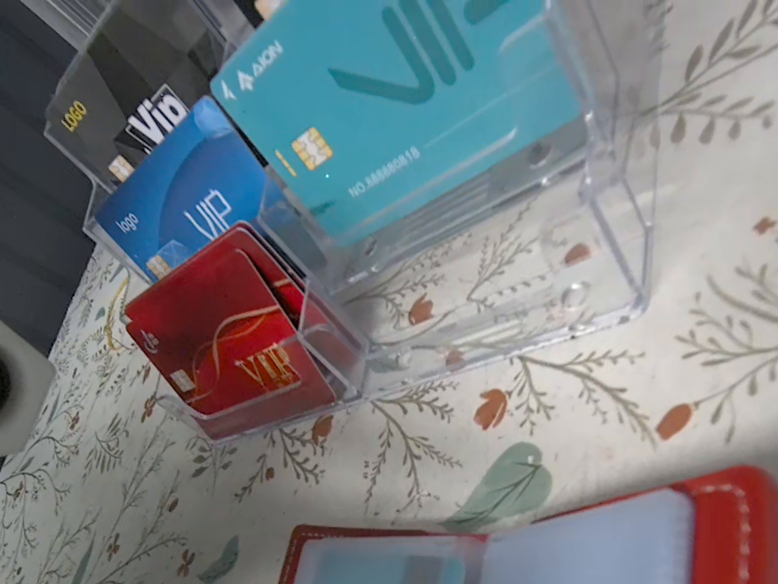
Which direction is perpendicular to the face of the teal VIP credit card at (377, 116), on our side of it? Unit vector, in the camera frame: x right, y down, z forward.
[-0.40, 0.59, -0.70]
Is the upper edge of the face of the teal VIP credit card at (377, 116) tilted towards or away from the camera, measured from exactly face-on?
Towards.
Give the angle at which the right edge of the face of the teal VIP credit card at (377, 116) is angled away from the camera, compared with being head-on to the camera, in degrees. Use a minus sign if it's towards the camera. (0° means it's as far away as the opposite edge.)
-27
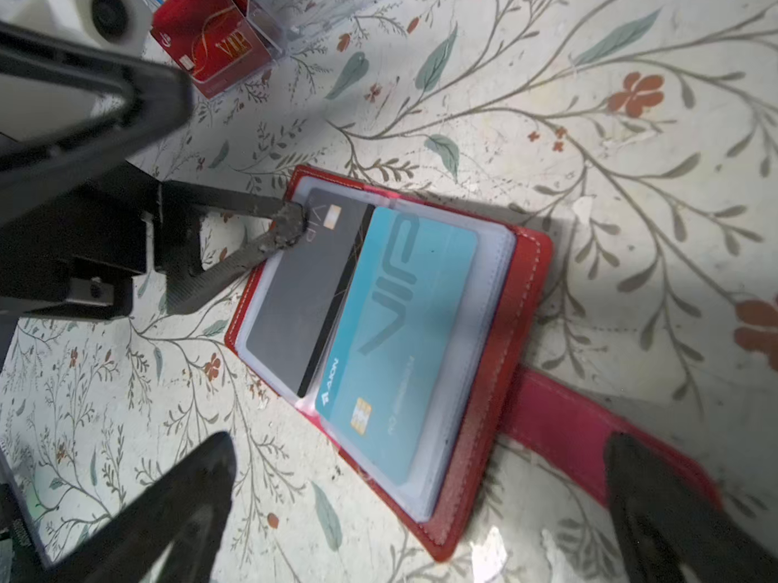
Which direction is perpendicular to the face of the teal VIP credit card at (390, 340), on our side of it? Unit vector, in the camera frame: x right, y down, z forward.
[-0.66, -0.13, -0.74]
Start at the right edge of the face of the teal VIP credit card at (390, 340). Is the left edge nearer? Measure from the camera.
No.
